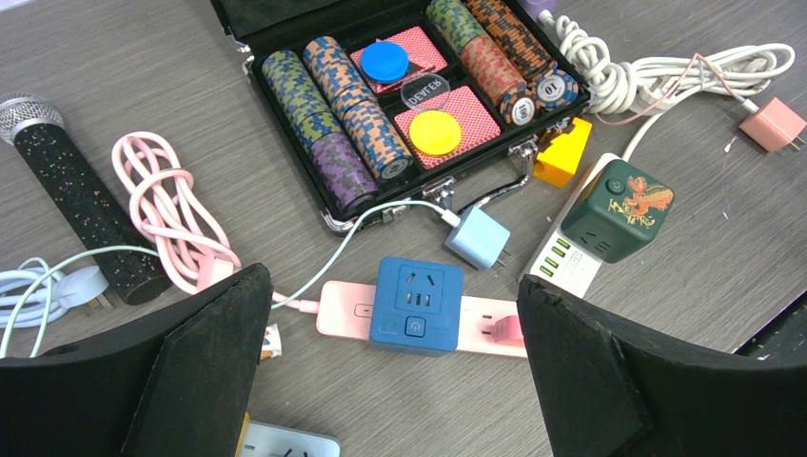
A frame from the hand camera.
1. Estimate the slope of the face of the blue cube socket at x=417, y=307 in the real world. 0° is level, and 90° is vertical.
1°.
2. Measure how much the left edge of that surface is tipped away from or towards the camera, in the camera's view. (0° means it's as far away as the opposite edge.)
6° towards.
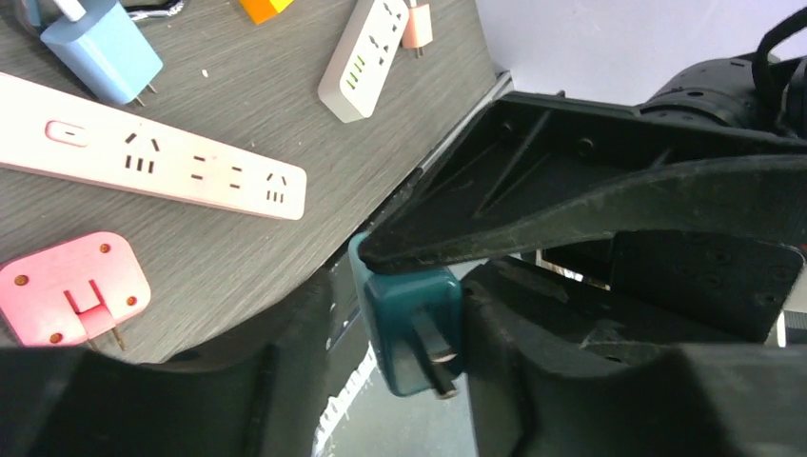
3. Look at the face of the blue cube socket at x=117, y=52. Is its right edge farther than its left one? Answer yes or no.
Yes.
